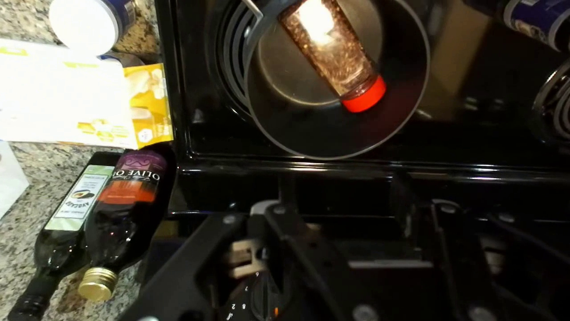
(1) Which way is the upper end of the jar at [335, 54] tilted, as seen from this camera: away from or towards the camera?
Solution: towards
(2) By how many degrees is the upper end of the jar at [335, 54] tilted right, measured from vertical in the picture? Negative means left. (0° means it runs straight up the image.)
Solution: -37
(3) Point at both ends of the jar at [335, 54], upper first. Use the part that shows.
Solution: [294, 0] and [373, 105]
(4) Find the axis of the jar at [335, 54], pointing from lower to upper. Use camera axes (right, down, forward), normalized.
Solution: (-0.65, -0.61, -0.45)
